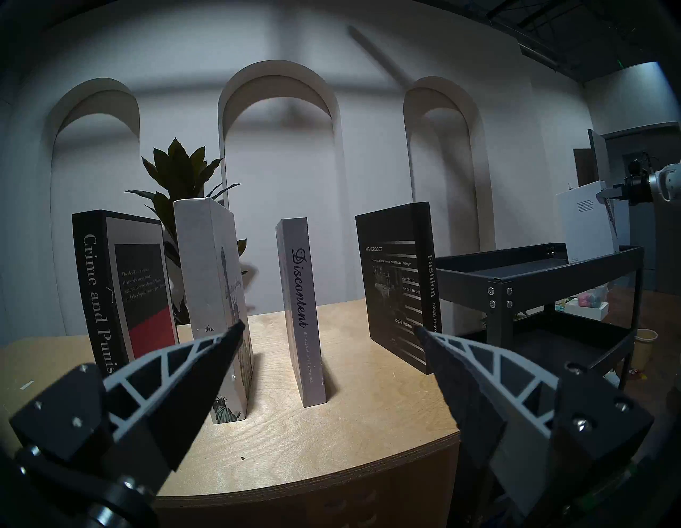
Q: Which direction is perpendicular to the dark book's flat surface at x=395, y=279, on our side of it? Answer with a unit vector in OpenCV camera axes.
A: [-0.91, 0.17, -0.37]
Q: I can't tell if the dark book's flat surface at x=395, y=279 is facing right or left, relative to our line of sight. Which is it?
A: left
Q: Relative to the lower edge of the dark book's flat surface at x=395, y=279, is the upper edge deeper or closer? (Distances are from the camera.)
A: closer
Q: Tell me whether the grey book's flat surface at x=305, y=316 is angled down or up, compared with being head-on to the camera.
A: down
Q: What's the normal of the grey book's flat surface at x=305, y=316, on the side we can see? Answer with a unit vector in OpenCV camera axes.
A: [0.23, 0.09, -0.97]
